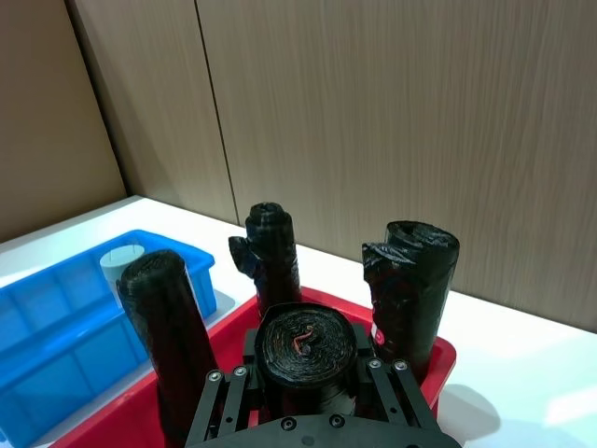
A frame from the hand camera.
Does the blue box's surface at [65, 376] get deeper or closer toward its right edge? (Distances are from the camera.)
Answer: Deeper.
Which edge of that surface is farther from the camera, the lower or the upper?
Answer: Lower.
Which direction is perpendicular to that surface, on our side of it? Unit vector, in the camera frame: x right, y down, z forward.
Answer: (0.80, 0.25, -0.55)
